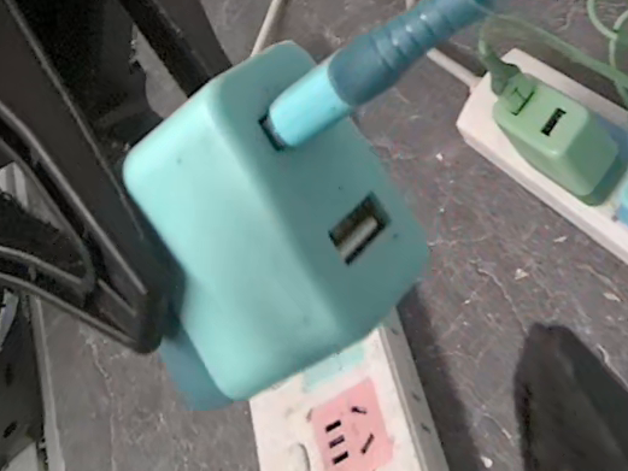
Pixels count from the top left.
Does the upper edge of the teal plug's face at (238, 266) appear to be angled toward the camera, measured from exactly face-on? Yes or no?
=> yes
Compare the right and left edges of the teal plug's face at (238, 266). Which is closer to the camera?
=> the right edge
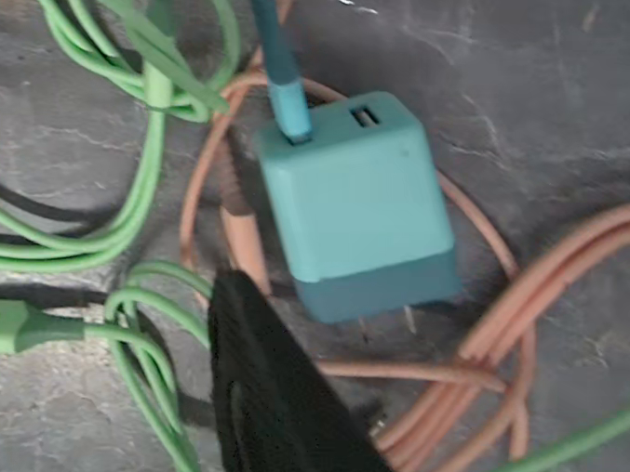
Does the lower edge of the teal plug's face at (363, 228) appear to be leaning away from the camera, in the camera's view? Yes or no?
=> yes
